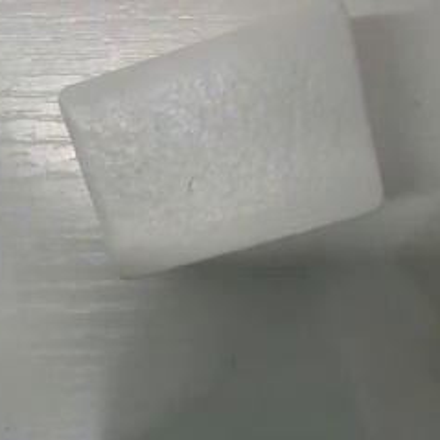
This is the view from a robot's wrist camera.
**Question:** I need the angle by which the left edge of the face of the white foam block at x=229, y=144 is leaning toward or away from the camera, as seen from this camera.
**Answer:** away from the camera by 7 degrees

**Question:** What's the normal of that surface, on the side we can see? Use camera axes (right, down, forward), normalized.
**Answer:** (-0.14, 0.13, -0.98)

